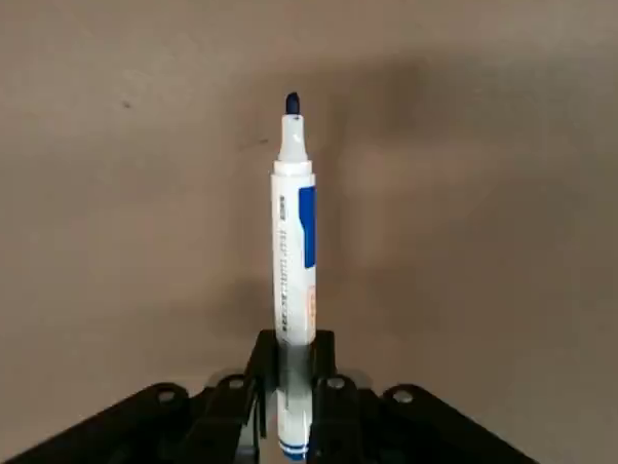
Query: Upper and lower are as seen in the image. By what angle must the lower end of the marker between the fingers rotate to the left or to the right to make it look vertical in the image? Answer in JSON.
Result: {"turn": "left", "degrees": 1}
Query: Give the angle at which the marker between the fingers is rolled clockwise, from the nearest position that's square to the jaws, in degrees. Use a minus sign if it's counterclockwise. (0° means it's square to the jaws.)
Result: 0
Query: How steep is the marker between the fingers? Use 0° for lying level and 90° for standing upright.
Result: 6 deg
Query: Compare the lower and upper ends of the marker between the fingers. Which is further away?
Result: Lower
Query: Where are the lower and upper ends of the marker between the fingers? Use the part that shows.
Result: (296, 459) and (290, 92)
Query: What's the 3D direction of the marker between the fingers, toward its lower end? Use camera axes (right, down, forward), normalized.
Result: [0.01, 0.98, 0.19]
